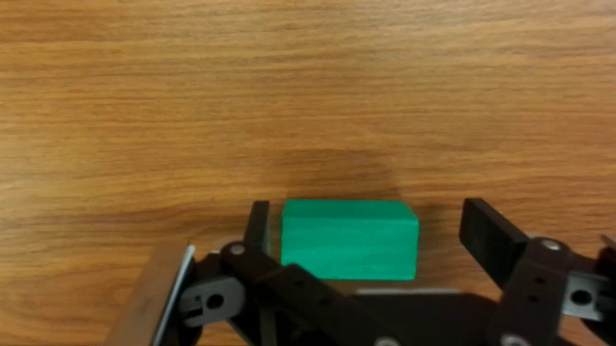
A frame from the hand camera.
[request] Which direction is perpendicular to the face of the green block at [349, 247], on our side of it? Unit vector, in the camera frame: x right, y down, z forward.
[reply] x=-0.02, y=0.14, z=-0.99
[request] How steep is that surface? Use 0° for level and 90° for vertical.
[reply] 4°
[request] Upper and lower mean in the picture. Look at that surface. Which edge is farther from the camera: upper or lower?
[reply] the lower edge
